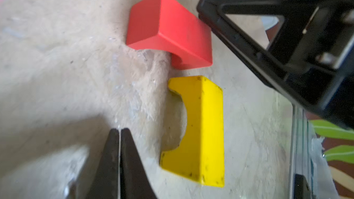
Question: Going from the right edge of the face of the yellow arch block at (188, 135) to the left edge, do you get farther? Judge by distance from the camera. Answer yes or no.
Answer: Yes

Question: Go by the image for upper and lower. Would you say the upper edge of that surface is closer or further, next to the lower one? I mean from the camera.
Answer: Further

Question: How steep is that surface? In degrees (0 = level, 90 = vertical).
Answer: 88 degrees

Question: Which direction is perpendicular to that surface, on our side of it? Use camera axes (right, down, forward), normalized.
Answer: (-0.53, -0.26, -0.81)

